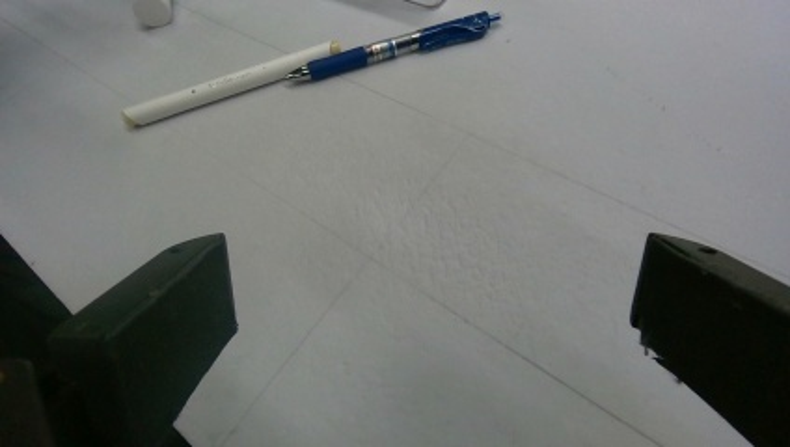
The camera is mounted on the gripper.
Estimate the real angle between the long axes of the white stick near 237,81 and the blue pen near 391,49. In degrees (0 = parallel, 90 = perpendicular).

4 deg

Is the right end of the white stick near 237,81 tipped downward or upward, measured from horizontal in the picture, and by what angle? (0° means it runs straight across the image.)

up by 19 deg

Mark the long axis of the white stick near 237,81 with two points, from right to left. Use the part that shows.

339,46 and 126,121

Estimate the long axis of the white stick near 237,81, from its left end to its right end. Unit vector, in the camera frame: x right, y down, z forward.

[0.94, -0.35, 0.04]

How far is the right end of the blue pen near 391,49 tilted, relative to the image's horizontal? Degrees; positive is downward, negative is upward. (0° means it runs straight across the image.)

-15

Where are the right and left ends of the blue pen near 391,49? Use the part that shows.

500,19 and 288,77

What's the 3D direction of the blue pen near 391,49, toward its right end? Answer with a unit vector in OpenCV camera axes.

[0.96, -0.28, 0.05]

